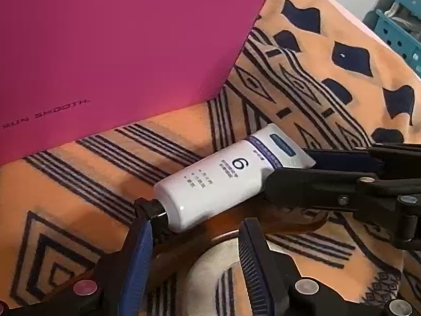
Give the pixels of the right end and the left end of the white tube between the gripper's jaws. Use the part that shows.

(297,132) and (164,217)

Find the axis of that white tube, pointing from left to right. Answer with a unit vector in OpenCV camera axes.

x=0.74, y=-0.42, z=0.52

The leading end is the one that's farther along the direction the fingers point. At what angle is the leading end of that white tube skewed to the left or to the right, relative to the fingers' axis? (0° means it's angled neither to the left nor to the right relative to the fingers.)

Right by 53°.

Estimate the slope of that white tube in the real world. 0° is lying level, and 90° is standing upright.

1°.

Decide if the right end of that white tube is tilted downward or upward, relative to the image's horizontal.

Up.

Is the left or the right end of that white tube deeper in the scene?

Right.

